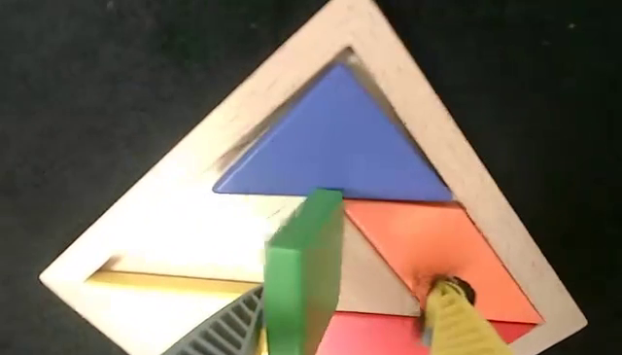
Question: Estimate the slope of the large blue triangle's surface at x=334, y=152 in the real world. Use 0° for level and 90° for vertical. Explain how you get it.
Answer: Normal (right, down, forward): [-0.01, 0.31, -0.95]
Up: [0.00, 0.30, -0.95]
Result: 1 deg

